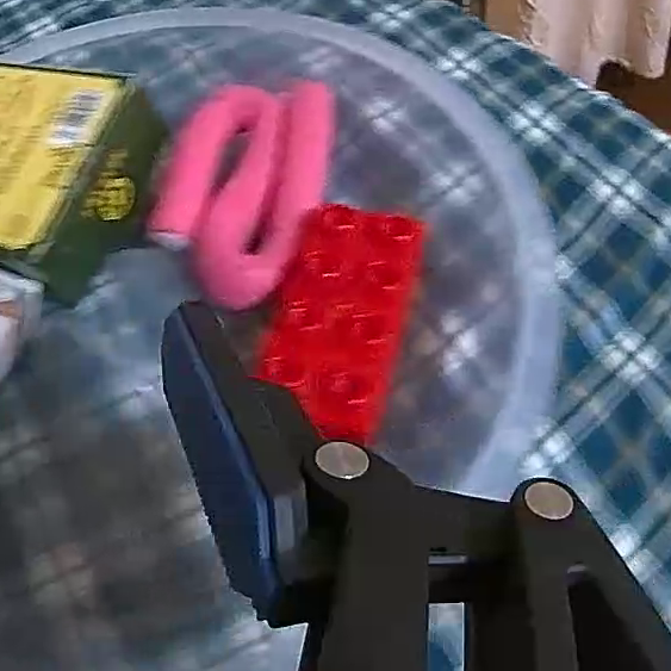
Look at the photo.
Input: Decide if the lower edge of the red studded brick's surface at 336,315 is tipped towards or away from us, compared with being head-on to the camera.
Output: Towards us.
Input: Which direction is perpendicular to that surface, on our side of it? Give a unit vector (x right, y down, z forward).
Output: (0.05, -0.56, -0.83)
